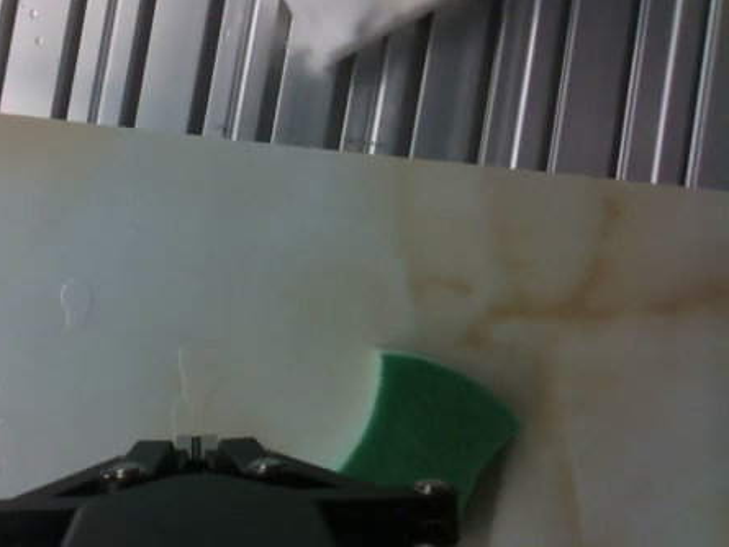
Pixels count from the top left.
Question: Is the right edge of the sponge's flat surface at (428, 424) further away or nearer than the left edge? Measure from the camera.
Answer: Further away.

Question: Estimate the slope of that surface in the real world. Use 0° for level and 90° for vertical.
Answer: 1 deg.

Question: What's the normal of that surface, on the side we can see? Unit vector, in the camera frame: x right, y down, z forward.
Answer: (0.20, -0.01, -0.98)

